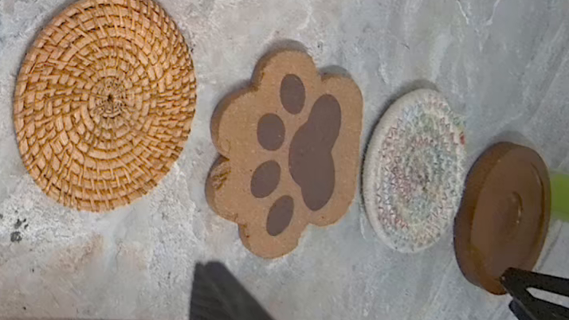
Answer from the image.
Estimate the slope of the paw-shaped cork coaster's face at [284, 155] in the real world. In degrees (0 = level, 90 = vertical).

0 degrees

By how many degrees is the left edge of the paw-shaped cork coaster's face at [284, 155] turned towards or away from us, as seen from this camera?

49 degrees towards

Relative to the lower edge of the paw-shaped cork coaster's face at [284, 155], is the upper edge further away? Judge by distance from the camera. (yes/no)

no

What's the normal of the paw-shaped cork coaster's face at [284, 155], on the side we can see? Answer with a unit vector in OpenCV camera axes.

[0.72, 0.29, -0.63]

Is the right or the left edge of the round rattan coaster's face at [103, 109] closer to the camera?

left

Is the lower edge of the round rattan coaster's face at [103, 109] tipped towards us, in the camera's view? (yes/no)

no

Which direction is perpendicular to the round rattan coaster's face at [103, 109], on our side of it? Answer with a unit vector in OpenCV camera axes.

[0.71, 0.29, -0.64]

